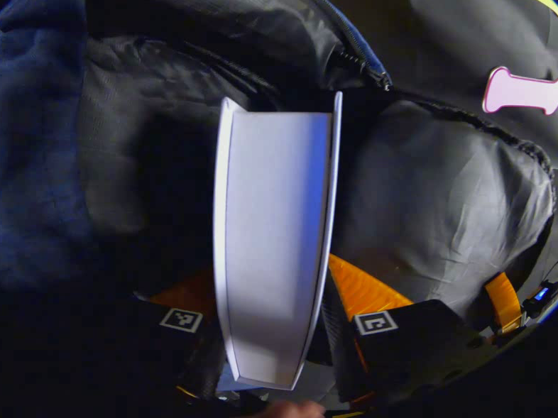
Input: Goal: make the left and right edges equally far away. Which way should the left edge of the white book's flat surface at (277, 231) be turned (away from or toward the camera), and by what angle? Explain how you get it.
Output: Normal (right, down, forward): [-0.06, 0.15, -0.99]
Result: Turn it toward the camera by 4°
